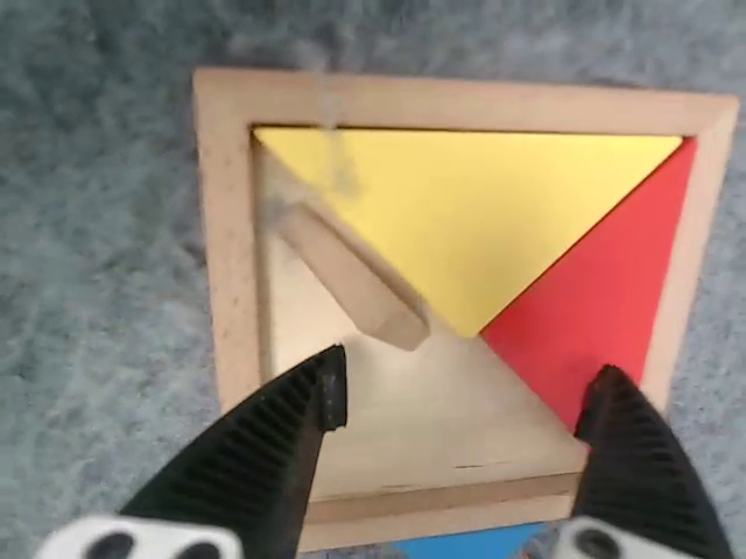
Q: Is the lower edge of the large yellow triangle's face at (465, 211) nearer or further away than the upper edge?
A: Further away.
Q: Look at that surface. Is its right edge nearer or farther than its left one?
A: Farther.
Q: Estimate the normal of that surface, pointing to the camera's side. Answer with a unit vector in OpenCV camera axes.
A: [0.17, 0.30, -0.94]
